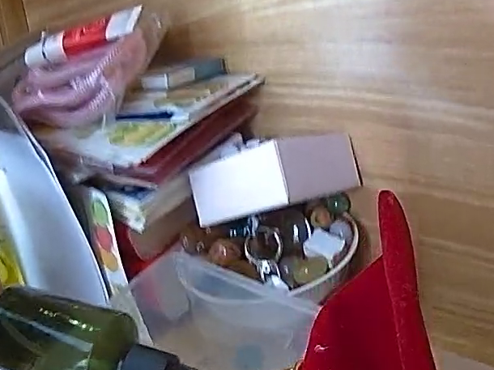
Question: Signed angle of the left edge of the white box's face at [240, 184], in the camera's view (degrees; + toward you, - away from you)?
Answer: -44

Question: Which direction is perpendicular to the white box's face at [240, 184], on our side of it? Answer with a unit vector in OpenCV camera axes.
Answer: x=-0.67, y=0.21, z=-0.71

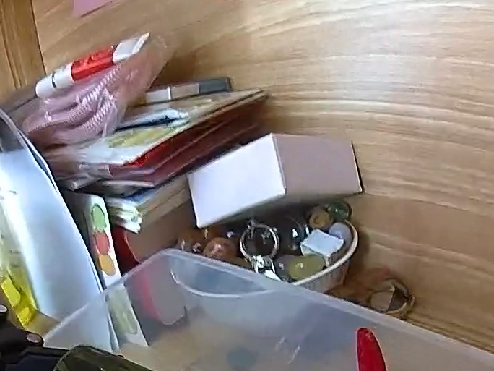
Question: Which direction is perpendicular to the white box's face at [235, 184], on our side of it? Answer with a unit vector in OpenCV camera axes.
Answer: x=-0.70, y=0.11, z=-0.71

